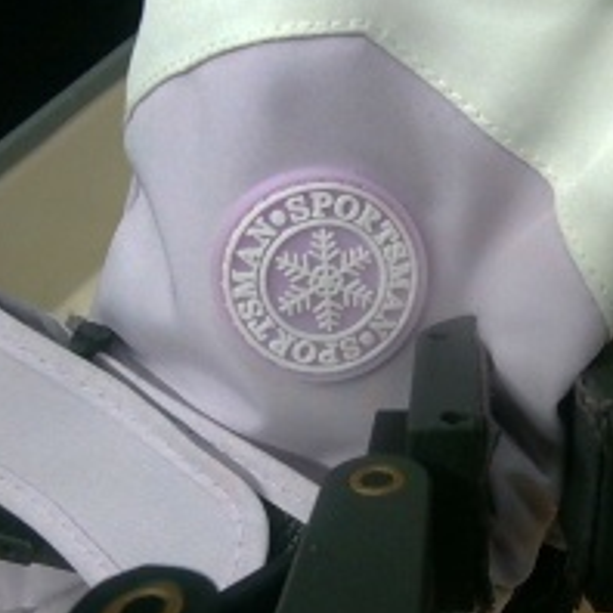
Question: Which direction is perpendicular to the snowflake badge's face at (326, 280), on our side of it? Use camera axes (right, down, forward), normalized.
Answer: (-0.18, 0.26, -0.95)

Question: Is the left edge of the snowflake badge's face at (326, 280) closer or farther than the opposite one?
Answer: Farther

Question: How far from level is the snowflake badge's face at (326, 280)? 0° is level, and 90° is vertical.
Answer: 54°

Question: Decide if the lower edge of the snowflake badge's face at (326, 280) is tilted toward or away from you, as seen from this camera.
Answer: Away

